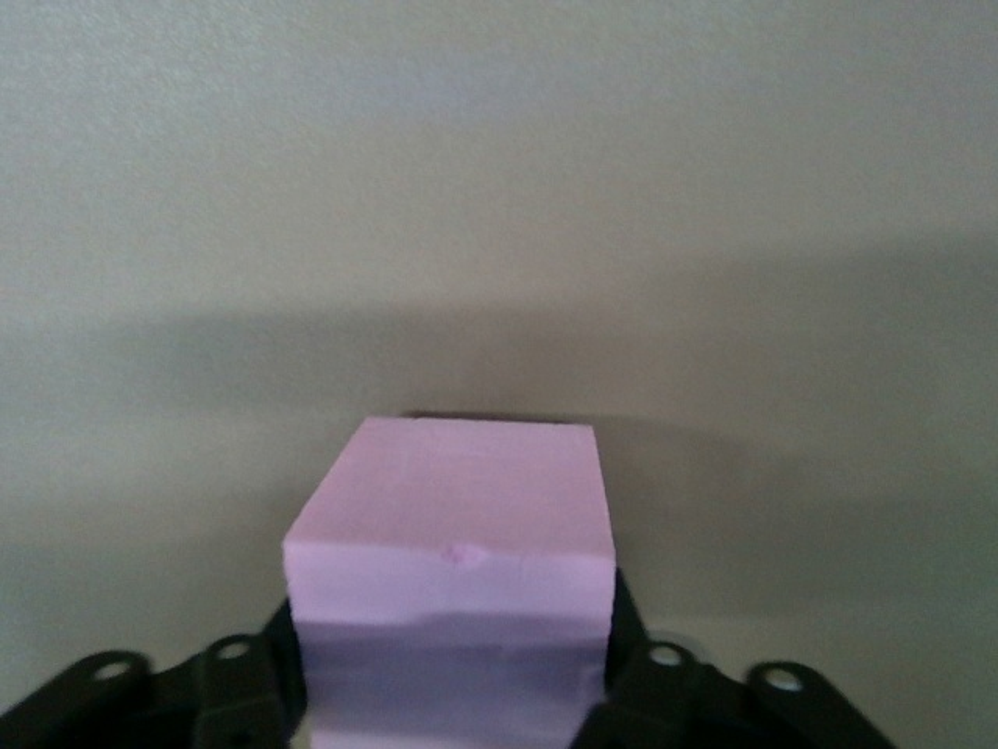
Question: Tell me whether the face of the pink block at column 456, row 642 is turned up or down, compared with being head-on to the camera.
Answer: down

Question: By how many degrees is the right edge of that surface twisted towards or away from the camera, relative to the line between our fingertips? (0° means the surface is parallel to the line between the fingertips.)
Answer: 1° towards the camera

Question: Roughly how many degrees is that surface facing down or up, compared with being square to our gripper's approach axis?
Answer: 14° down

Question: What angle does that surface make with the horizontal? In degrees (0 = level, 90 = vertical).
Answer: 5°

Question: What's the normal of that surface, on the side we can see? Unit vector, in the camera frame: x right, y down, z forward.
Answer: x=-0.01, y=0.31, z=-0.95

